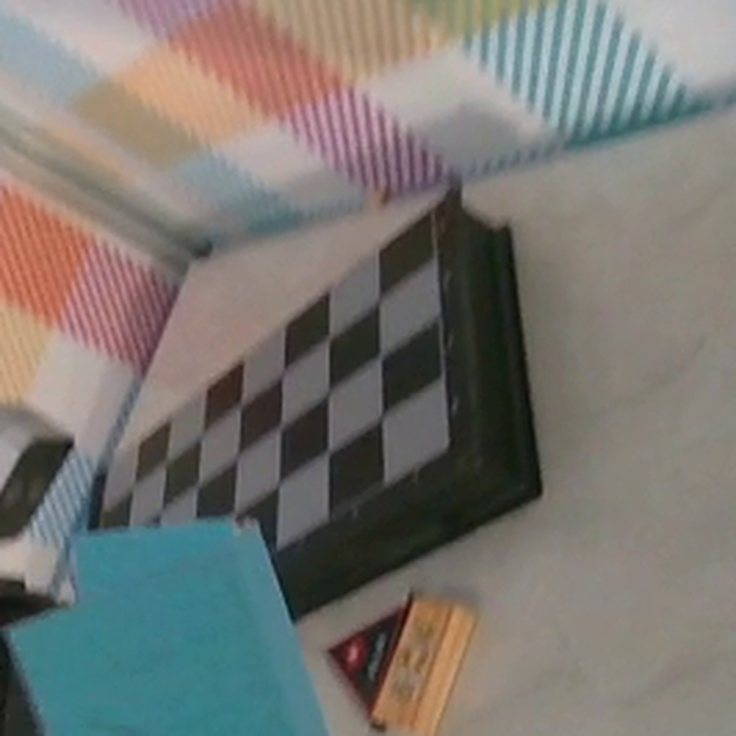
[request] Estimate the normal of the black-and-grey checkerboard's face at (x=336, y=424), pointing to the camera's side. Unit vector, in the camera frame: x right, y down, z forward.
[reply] (-0.72, -0.44, -0.53)
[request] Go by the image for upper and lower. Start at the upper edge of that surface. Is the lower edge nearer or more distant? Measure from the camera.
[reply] Nearer.
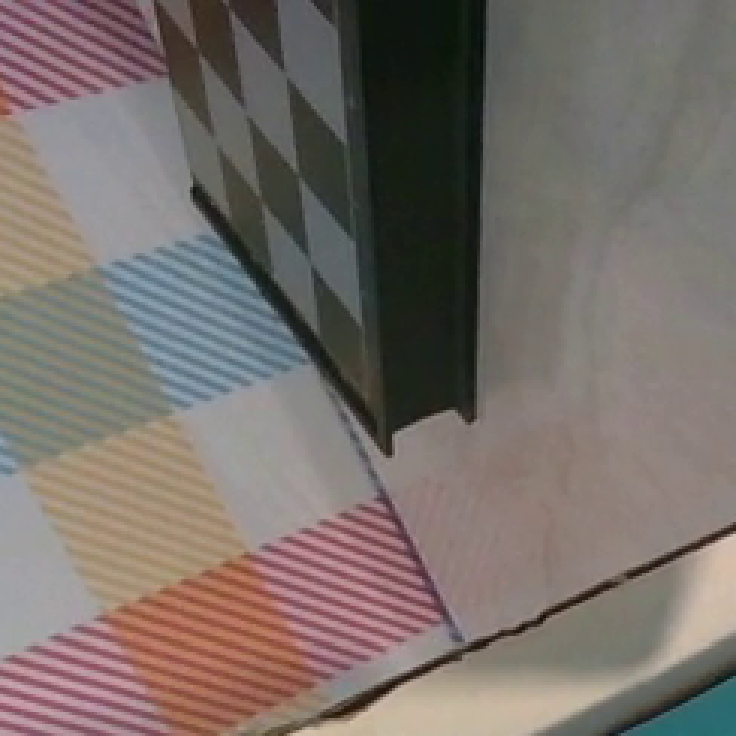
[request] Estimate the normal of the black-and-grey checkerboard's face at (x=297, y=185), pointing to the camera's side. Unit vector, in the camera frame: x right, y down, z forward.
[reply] (-0.88, 0.35, -0.31)
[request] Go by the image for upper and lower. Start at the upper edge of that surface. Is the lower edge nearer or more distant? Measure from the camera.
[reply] More distant.
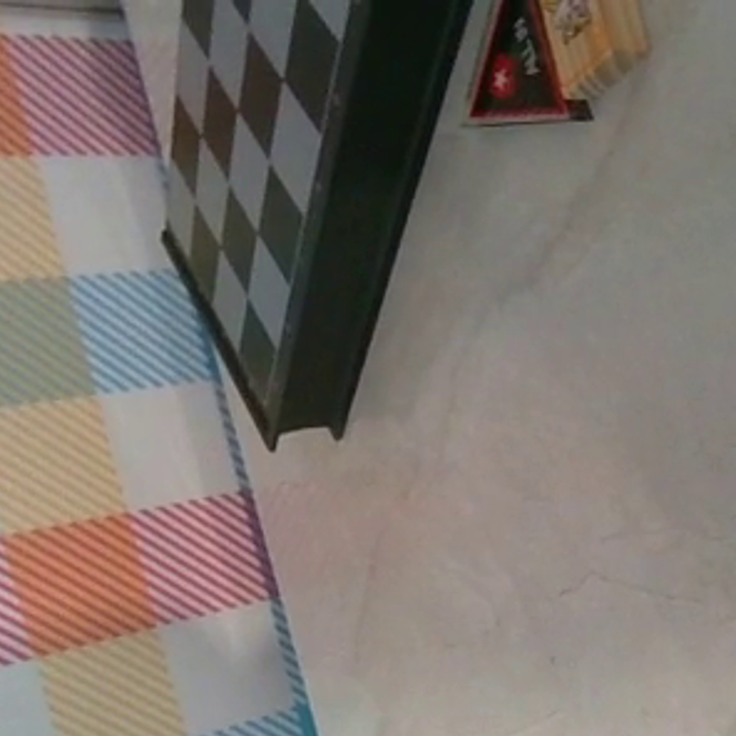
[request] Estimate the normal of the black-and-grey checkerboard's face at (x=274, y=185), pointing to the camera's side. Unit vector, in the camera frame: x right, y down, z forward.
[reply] (-0.88, 0.12, -0.45)
